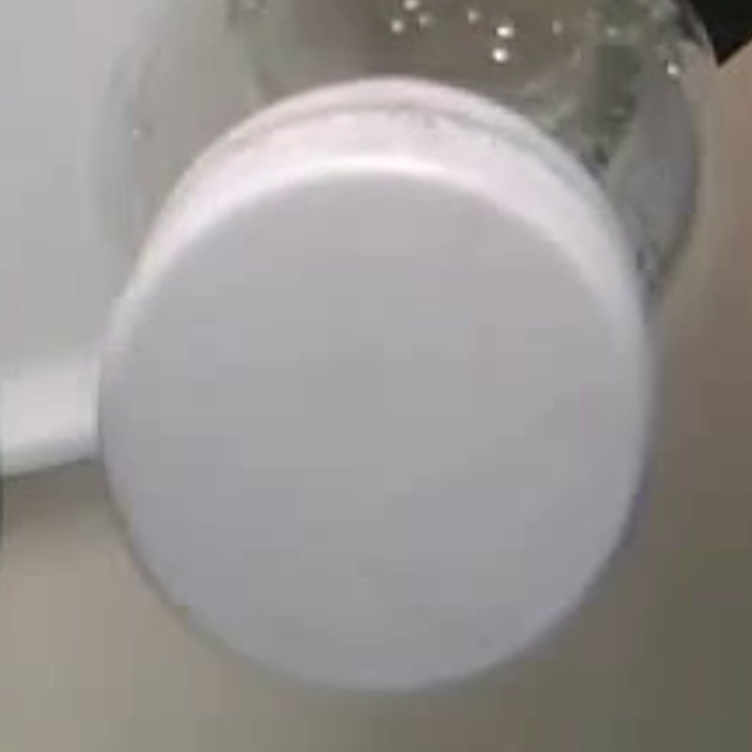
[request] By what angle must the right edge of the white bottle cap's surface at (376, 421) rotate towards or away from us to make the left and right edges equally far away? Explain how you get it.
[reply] Normal (right, down, forward): (-0.08, 0.21, -0.97)
Result: turn it 5° away from us
